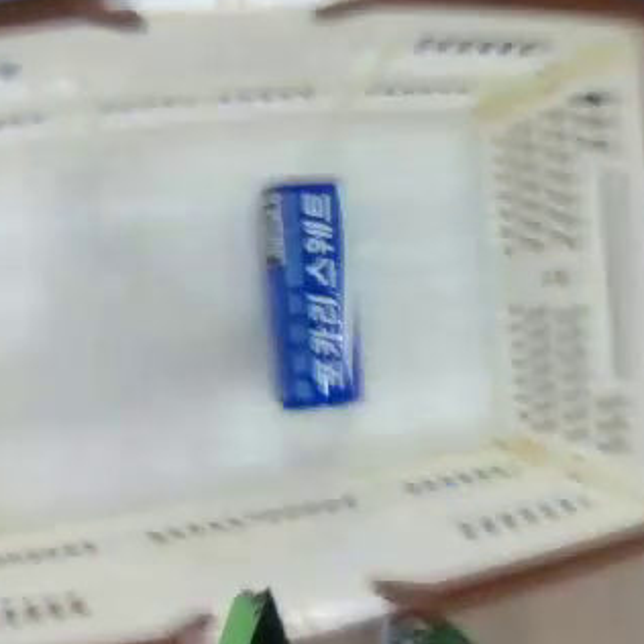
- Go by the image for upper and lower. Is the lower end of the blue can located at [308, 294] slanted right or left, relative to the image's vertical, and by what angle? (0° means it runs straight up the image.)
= Right by 6°
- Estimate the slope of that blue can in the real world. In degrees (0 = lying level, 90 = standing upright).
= 1°
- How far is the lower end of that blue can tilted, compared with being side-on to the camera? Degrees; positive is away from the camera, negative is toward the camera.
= 1
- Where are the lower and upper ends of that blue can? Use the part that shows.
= [320, 408] and [298, 180]
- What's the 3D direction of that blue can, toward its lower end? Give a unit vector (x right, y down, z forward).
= (0.10, 0.99, 0.05)
